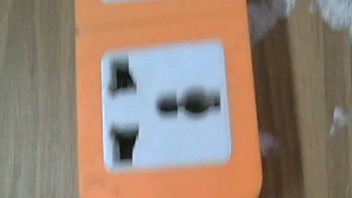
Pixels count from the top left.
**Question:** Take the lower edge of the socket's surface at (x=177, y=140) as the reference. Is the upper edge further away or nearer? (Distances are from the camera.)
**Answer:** further away

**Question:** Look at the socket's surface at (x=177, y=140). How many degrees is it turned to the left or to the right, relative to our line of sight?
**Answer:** left by 9°

